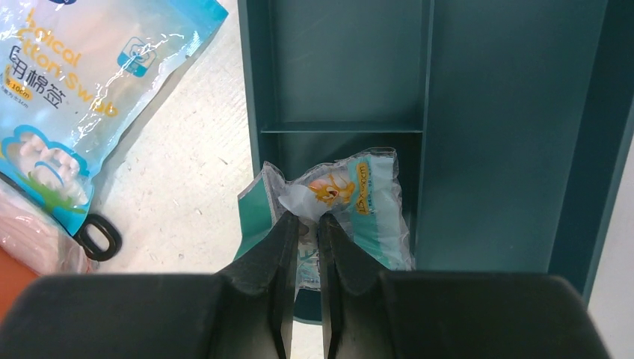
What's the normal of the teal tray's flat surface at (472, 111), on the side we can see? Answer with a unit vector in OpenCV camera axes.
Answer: (-0.17, 0.30, -0.94)
